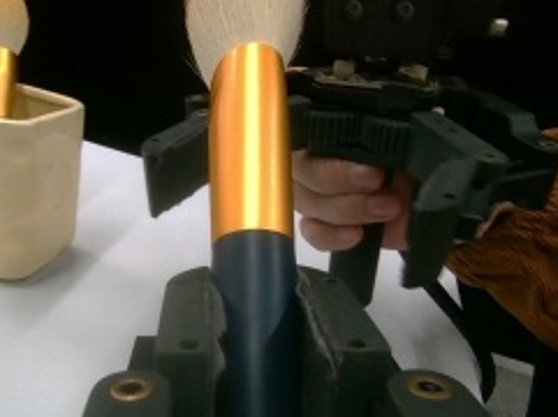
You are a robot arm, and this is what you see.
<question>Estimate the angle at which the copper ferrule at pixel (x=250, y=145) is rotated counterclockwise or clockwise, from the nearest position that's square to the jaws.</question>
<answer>1 degree counterclockwise</answer>
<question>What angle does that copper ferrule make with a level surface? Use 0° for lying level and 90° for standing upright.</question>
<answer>40 degrees</answer>
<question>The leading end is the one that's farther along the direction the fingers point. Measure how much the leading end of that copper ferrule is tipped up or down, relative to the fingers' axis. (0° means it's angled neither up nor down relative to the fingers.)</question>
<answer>55 degrees up</answer>
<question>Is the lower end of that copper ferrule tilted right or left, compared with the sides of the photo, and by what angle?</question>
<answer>3 degrees right</answer>
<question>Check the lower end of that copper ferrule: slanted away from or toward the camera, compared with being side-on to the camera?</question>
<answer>toward the camera</answer>
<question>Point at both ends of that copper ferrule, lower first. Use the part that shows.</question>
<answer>(x=255, y=238) and (x=246, y=43)</answer>
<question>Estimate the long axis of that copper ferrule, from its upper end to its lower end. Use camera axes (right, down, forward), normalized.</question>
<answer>x=0.06, y=0.90, z=-0.42</answer>
